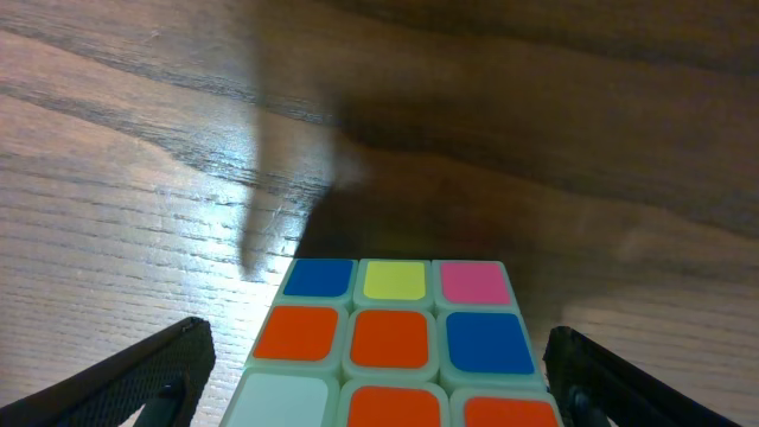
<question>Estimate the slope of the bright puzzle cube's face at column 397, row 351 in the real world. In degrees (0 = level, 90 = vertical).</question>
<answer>86 deg</answer>
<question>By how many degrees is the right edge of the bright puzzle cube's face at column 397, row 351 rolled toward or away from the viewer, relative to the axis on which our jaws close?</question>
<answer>2 deg toward the viewer</answer>
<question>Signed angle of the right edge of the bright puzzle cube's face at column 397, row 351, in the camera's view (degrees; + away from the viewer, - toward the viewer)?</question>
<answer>0</answer>
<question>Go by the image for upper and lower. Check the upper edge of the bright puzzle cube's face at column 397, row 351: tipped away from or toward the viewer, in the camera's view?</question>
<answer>Away from the viewer</answer>
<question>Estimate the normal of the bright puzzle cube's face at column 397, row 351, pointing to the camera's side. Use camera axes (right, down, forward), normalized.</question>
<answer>(-0.04, -0.85, -0.53)</answer>
